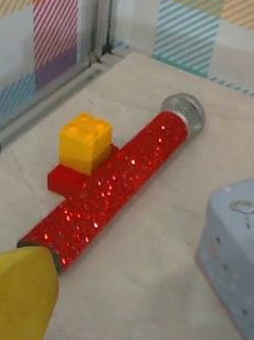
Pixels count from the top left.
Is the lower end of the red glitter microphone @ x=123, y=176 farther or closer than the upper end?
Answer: Closer
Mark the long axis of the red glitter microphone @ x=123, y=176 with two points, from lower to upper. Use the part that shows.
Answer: x=38, y=263 and x=197, y=101
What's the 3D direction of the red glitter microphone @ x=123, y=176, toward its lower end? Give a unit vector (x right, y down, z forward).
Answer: x=-0.56, y=0.59, z=-0.58
